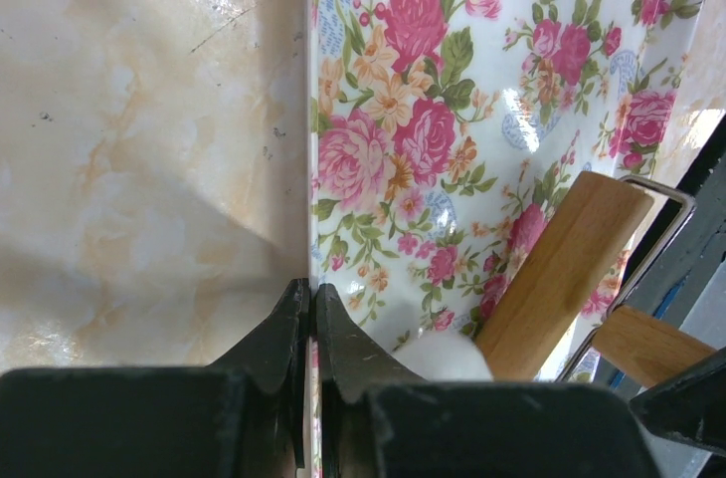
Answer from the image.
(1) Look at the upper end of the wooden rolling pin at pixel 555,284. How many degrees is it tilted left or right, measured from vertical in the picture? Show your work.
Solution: Ends: upper 621,181; lower 494,378
Result: Right by 33 deg
